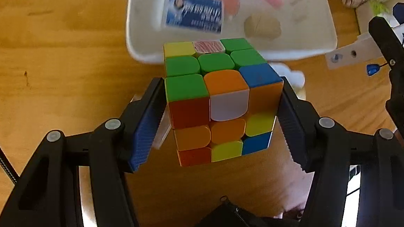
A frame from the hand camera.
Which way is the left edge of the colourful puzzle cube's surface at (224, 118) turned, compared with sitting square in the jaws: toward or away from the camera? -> Toward.
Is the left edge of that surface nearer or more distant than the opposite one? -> Nearer.
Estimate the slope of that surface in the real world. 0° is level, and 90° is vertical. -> 36°.
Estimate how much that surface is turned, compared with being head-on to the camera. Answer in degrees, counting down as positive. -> 42
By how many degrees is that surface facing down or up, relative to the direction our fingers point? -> 2° down.
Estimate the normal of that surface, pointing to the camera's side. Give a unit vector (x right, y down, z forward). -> x=0.22, y=0.63, z=-0.75
